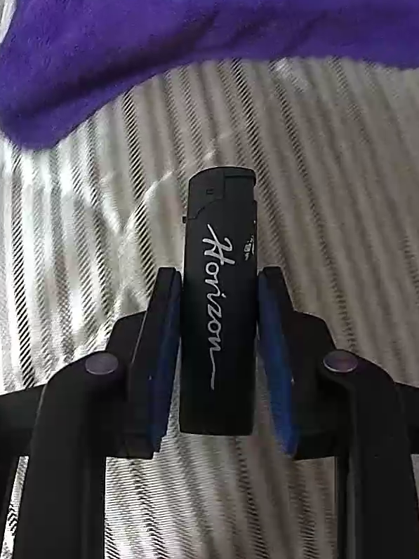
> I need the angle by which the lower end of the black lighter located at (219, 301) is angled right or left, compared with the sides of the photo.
2° left
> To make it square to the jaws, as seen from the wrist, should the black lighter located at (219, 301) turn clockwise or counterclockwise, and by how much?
turn it 3° counterclockwise
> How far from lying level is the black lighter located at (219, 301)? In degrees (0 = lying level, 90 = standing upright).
4°
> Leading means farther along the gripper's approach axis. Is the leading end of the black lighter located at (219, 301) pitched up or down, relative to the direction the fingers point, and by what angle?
52° up
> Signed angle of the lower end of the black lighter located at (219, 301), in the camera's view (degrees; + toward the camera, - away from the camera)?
6
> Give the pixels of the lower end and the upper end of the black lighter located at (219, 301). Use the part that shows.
(213, 435) and (224, 167)
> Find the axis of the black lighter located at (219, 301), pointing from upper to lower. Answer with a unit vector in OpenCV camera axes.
(-0.05, 0.99, -0.14)
